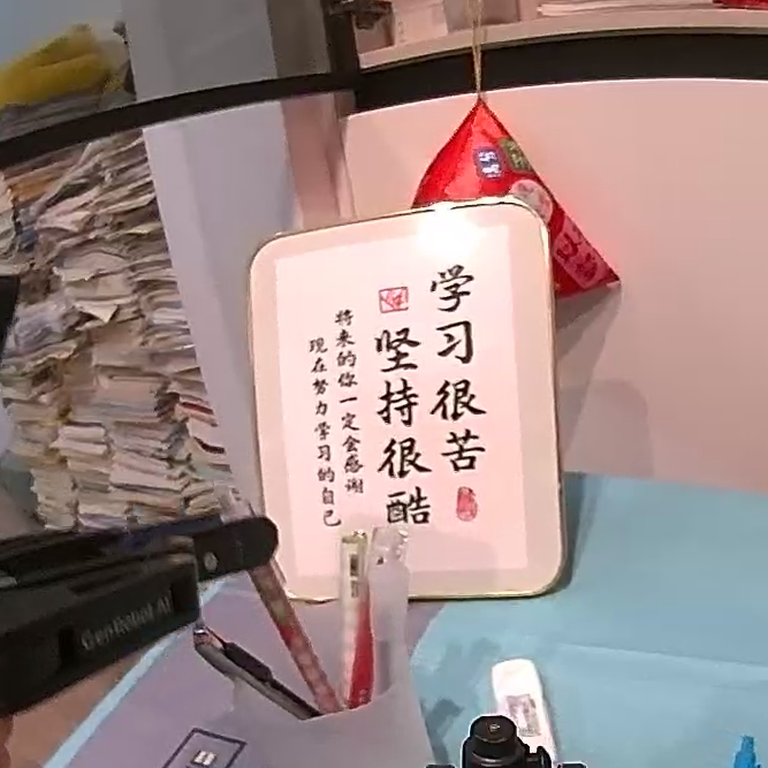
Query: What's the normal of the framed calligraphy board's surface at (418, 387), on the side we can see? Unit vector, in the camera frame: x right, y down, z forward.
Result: (-0.30, -0.06, -0.95)
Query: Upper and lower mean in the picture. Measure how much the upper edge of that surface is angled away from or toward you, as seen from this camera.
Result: away by 3 deg
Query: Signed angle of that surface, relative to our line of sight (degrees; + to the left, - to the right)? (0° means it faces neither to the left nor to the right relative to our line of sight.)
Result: 15
